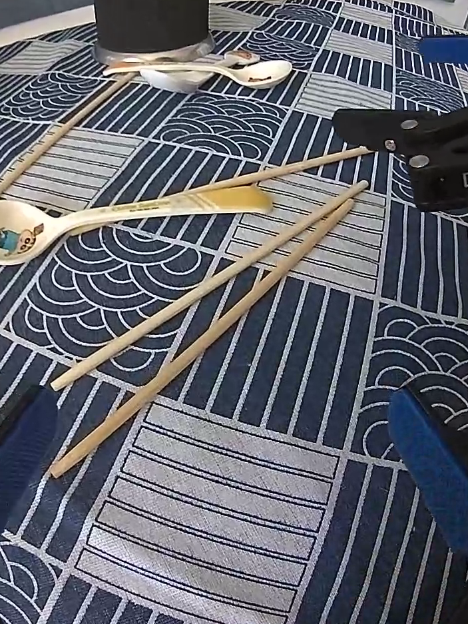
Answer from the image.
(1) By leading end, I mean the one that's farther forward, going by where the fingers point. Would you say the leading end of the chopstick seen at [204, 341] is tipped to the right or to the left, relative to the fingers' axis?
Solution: right
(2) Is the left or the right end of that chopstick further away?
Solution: right
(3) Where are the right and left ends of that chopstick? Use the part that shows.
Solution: [354, 201] and [51, 475]
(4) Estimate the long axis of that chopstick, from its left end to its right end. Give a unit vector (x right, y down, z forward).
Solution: [0.66, -0.61, 0.44]
